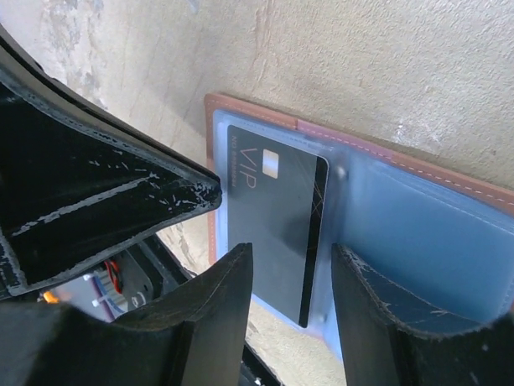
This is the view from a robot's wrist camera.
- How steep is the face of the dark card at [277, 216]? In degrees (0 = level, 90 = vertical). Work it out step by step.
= Normal (right, down, forward): (-0.71, 0.30, -0.64)
Up: (-0.73, 0.30, -0.61)
Result: 2°
